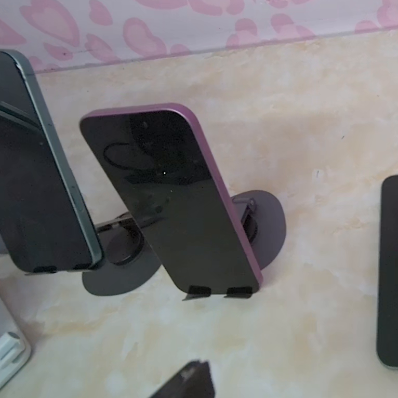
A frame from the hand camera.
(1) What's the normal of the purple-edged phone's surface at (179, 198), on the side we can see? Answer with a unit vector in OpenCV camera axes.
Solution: [-0.43, 0.62, -0.66]
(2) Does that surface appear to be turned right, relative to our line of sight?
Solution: Nope.
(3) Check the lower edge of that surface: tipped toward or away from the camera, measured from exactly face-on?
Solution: Away from the camera.
